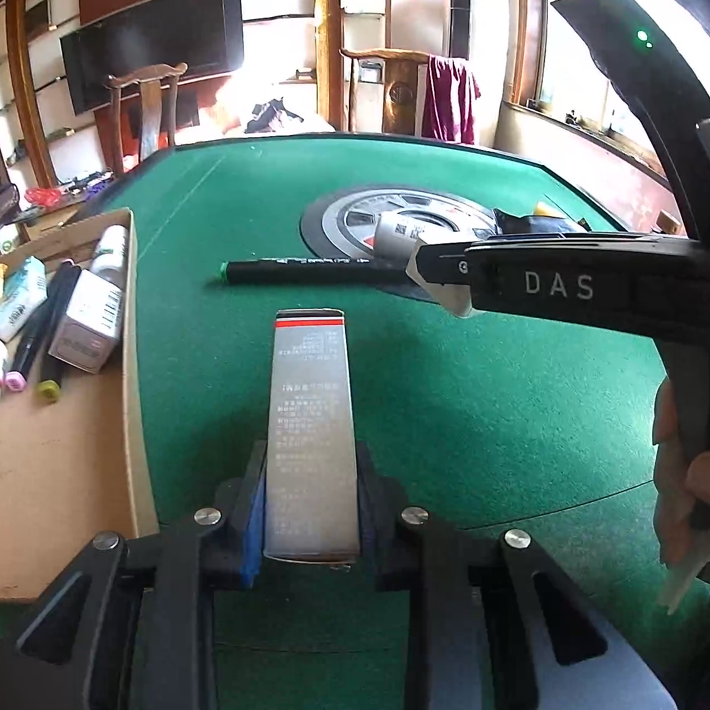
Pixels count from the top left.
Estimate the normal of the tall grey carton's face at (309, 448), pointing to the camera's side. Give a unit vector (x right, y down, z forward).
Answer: x=0.06, y=-0.63, z=-0.78
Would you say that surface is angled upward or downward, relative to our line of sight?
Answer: Upward.
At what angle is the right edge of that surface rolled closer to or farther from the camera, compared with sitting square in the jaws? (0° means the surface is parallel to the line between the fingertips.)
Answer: Closer to the camera by 3 degrees.
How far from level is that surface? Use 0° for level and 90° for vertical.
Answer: 3 degrees.
